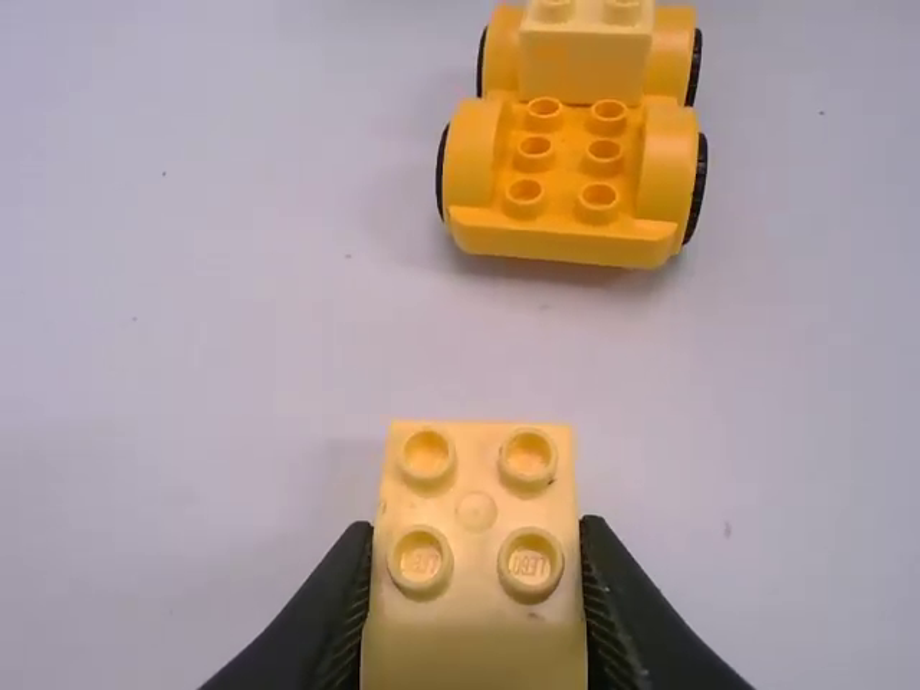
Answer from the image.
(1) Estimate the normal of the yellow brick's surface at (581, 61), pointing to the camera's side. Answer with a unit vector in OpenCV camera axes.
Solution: [-0.24, 0.72, -0.65]
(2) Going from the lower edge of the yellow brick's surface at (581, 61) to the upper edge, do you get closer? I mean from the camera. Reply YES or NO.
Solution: YES
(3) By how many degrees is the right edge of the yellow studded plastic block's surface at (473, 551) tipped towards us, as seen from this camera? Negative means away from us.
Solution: 2
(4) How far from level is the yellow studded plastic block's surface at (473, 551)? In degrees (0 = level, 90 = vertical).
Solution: 5 degrees.
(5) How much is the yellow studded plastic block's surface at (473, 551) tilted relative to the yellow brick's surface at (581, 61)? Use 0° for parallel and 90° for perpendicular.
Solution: 78 degrees.
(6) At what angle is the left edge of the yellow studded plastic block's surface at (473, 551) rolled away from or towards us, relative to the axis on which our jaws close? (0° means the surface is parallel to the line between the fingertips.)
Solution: Away by 2 degrees.
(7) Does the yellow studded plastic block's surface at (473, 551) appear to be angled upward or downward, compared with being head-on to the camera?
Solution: Up.
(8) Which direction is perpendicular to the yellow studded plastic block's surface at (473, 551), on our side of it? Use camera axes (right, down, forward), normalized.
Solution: [-0.05, -0.51, -0.86]
